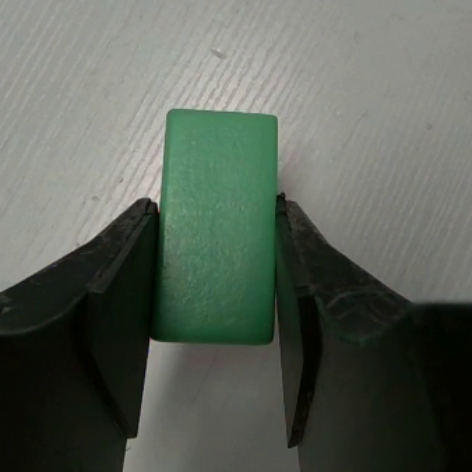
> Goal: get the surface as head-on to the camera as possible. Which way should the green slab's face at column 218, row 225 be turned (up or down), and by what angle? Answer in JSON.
{"turn": "down", "degrees": 10}
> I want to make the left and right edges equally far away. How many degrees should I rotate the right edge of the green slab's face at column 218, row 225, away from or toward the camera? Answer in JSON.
{"turn": "toward", "degrees": 2}
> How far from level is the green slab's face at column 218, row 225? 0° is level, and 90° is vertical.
10°
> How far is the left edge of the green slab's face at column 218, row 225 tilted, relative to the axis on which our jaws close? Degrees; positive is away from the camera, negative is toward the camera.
-4
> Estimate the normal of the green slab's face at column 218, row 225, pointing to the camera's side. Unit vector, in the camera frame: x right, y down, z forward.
(0.06, -0.15, -0.99)
